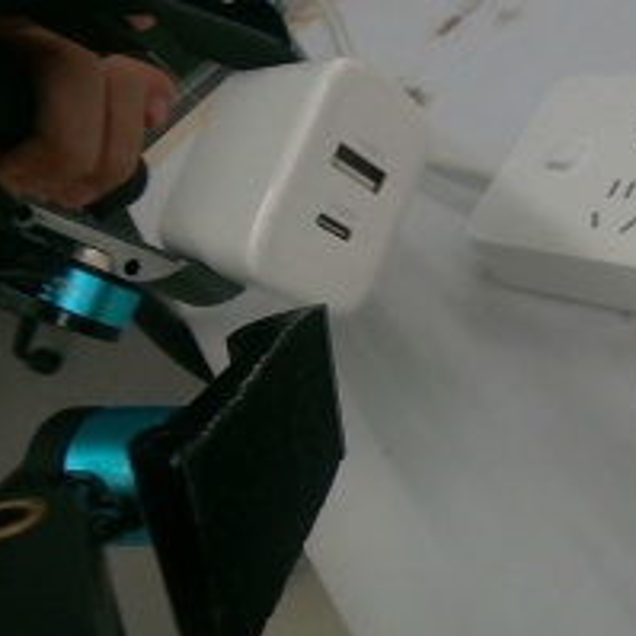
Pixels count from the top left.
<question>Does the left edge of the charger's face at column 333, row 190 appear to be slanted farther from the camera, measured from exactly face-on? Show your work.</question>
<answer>Normal (right, down, forward): x=0.35, y=0.13, z=-0.93
Result: no</answer>
